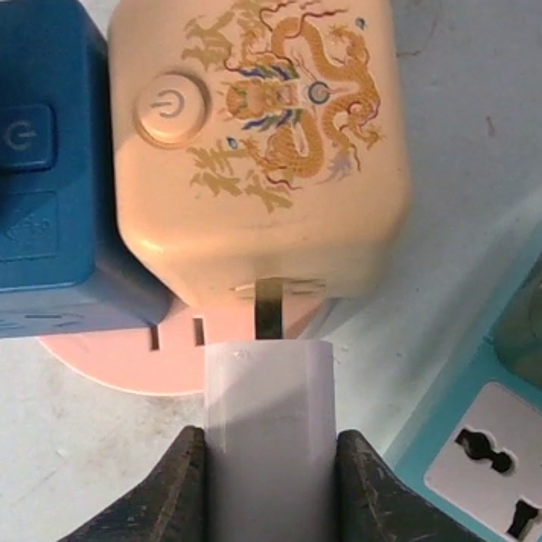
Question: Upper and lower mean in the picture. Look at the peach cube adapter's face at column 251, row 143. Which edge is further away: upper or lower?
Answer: upper

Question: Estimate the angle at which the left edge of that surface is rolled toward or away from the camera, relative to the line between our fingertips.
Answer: 4 deg away

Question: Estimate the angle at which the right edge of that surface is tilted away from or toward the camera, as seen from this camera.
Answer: 7 deg toward

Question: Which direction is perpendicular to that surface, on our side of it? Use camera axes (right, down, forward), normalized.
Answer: (-0.08, -0.22, -0.97)

